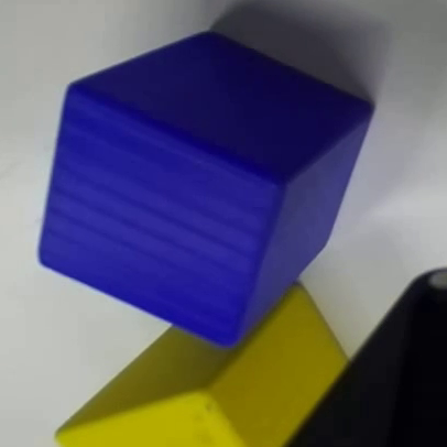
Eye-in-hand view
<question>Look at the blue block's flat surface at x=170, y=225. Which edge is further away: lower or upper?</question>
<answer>Lower</answer>
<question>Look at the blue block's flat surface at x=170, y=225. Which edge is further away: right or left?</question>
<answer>Left</answer>
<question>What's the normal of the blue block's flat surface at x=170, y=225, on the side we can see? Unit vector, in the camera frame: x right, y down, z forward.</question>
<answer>x=-0.51, y=0.43, z=-0.75</answer>
